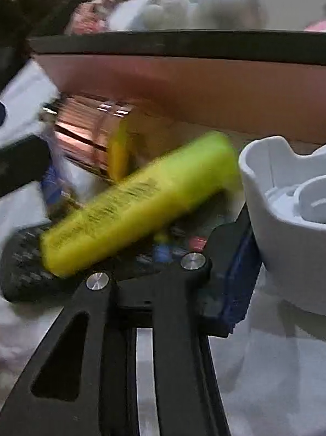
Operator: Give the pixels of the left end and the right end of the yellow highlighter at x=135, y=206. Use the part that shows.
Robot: x=42, y=263 and x=233, y=149
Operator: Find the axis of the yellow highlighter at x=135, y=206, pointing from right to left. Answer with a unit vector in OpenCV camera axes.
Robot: (-0.83, 0.48, 0.26)
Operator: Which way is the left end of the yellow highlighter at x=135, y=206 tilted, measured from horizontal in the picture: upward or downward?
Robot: down
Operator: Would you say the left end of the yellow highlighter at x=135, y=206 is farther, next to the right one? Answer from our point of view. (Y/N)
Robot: Y
